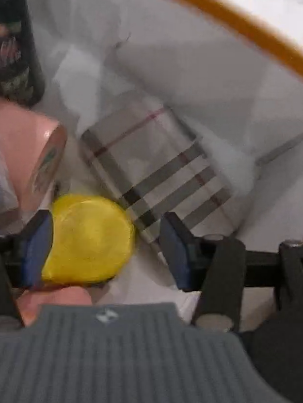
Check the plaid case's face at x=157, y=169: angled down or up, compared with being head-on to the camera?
up
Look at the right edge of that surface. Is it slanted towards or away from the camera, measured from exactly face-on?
away from the camera
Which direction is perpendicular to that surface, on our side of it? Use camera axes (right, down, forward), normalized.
[0.16, -0.17, -0.97]
